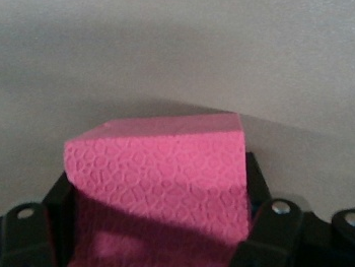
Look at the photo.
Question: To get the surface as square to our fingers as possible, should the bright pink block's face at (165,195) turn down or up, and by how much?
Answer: turn it down by 13 degrees

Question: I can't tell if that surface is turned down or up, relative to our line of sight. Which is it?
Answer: down

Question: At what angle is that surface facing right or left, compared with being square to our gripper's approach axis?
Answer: left by 5 degrees

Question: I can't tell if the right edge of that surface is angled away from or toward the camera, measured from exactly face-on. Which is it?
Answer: toward

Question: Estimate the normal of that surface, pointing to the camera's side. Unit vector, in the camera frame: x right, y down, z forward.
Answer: x=-0.11, y=0.16, z=-0.98

